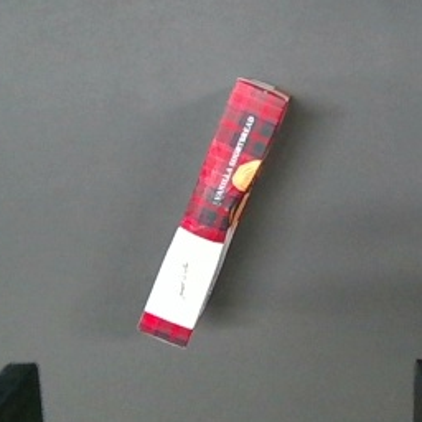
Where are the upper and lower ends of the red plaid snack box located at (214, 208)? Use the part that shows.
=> (265, 83) and (162, 339)
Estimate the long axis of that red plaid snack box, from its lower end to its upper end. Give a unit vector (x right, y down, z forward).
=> x=0.36, y=-0.90, z=-0.23
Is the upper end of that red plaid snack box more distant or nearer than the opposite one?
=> Nearer.
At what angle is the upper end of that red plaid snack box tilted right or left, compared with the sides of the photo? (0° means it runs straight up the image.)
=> Right by 22°.
